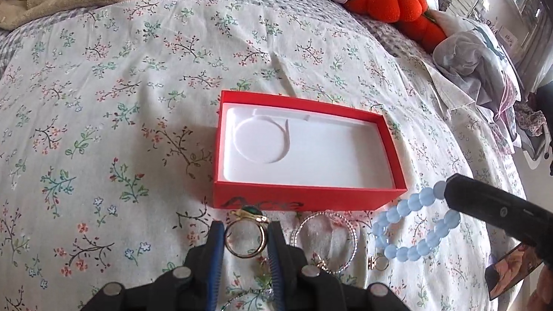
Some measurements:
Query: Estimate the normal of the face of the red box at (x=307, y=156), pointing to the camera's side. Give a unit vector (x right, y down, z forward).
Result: x=0.19, y=-0.50, z=-0.84
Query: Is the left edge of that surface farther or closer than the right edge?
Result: closer
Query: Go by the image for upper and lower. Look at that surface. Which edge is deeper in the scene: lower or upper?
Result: upper
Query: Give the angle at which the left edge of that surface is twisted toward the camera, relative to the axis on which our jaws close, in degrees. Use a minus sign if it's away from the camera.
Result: 3
